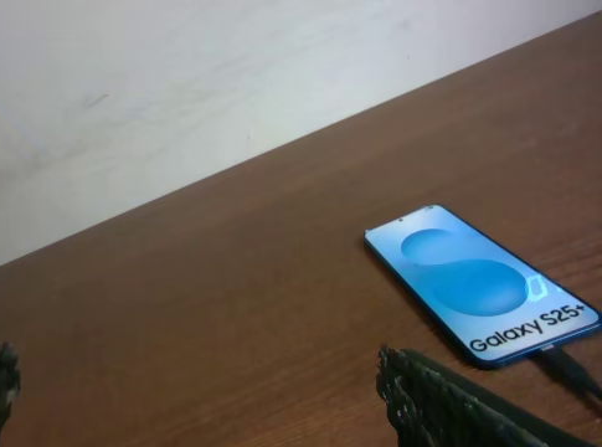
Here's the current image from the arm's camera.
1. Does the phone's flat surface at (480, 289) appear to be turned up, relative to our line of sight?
Yes.
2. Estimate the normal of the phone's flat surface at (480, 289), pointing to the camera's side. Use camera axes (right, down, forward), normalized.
(-0.26, -0.79, -0.55)
